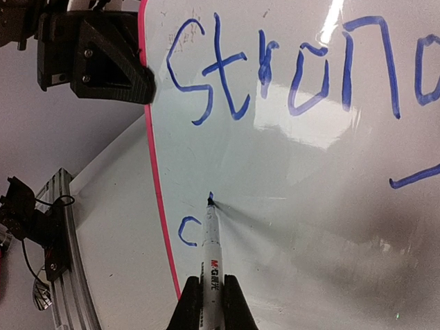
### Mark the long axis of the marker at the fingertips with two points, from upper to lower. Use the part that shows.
(211,193) and (213,329)

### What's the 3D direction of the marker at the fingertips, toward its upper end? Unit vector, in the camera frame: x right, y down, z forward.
(-0.04, -0.43, 0.90)

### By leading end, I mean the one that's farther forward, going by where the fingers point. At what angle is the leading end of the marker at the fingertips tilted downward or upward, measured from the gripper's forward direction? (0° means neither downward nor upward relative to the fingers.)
downward by 1 degree

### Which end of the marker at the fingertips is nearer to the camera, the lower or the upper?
the lower end

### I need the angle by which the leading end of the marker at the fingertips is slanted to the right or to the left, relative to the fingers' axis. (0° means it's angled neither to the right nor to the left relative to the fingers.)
to the left by 1 degree

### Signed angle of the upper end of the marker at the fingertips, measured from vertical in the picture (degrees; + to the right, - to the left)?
-1

